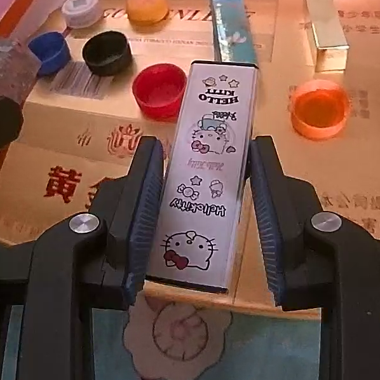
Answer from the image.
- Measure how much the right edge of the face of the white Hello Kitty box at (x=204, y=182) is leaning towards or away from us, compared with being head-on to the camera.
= 5° towards us.
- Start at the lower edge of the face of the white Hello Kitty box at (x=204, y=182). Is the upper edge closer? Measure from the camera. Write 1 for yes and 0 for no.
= 0
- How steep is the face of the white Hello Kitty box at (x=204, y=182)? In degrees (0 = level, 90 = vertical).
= 7°.
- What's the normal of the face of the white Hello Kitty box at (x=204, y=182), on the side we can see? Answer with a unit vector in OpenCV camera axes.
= x=-0.11, y=-0.29, z=-0.95
